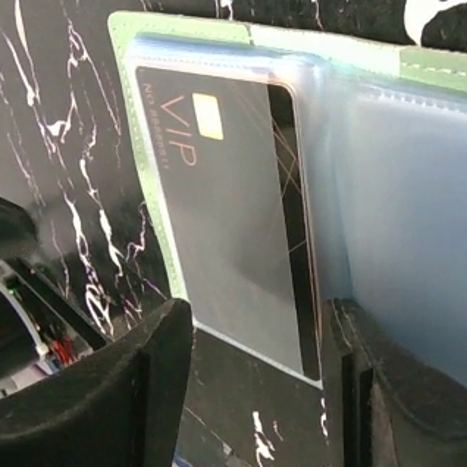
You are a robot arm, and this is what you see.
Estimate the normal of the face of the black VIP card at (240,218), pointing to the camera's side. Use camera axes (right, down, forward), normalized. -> x=-0.71, y=0.44, z=-0.55
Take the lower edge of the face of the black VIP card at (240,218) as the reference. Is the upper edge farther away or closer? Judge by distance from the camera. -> Closer
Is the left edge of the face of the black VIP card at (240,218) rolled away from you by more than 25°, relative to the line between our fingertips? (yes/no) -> Yes
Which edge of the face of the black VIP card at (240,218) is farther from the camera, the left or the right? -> The left edge
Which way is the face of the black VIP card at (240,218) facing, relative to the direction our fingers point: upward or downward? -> Upward
